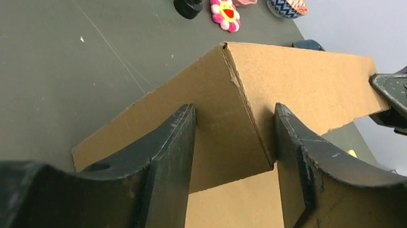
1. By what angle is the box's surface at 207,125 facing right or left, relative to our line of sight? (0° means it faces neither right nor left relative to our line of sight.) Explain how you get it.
Normal (right, down, forward): [-0.68, 0.16, -0.72]
Result: 43° left
